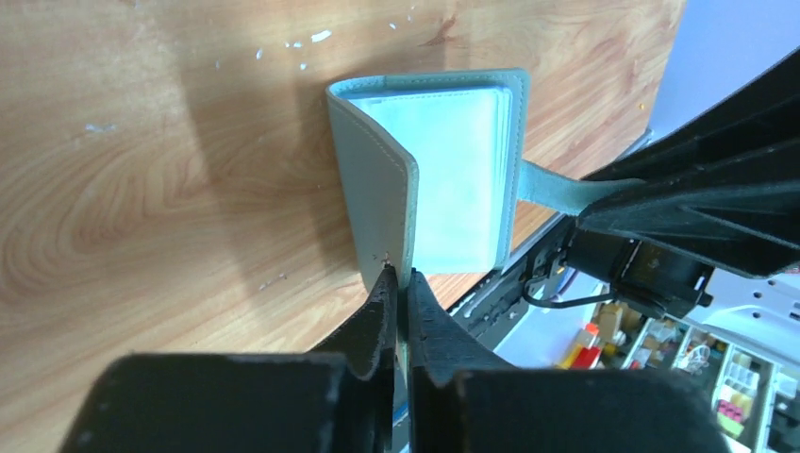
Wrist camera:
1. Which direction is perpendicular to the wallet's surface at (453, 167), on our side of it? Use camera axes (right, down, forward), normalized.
x=-0.07, y=0.55, z=-0.83
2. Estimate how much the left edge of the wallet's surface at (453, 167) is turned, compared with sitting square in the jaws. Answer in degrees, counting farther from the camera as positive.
3
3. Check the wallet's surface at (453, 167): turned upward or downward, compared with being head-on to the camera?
Down.
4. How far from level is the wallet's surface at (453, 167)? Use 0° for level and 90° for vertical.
51 degrees.
